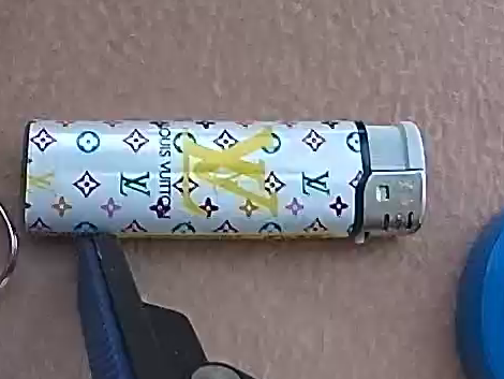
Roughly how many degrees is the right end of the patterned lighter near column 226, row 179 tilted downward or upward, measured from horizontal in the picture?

1 degree downward

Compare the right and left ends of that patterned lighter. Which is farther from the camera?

the right end

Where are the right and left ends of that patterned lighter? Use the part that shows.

column 425, row 179 and column 24, row 174

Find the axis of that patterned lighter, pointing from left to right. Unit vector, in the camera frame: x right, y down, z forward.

[0.98, 0.02, 0.21]

